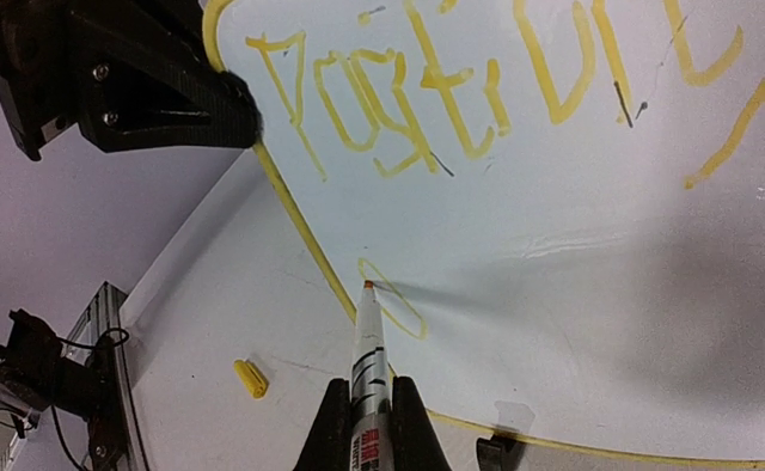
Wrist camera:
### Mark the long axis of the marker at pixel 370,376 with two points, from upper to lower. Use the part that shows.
369,281 and 372,470

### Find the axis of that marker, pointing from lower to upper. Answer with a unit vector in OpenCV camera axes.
(-0.04, -0.34, 0.94)

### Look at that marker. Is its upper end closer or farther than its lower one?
Farther

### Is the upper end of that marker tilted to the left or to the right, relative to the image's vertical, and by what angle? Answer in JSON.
{"direction": "left", "degrees": 1}

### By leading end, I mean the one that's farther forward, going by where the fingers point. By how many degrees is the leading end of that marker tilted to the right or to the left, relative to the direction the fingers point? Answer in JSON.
{"direction": "left", "degrees": 1}

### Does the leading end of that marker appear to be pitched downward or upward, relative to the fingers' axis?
Down

